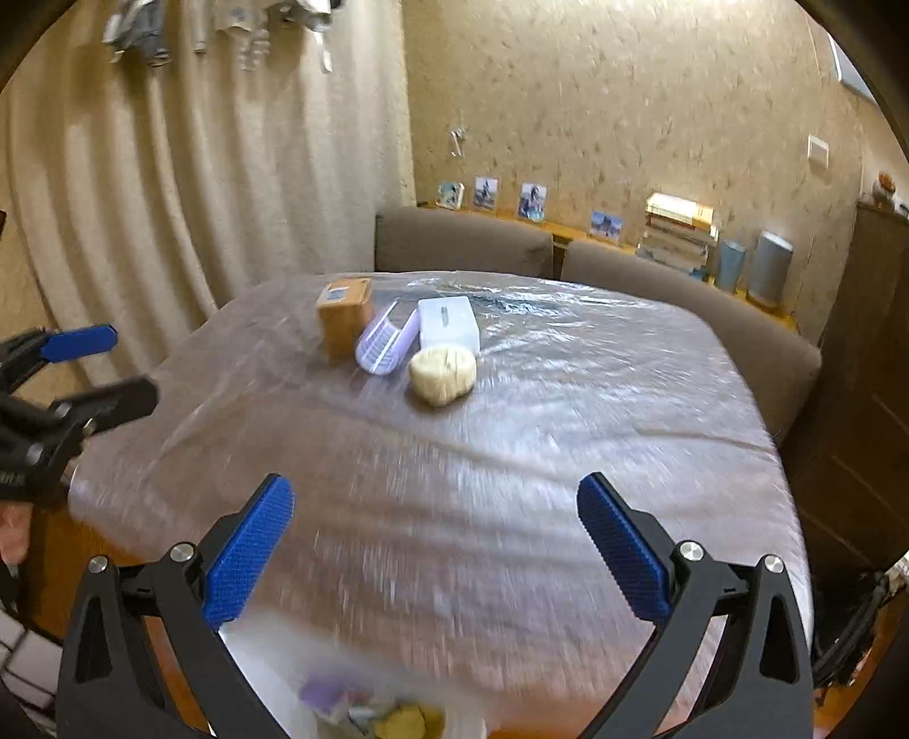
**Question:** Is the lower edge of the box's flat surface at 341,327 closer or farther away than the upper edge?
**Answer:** farther away

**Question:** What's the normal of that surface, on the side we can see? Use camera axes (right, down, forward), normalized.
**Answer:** (-0.02, 0.59, -0.81)

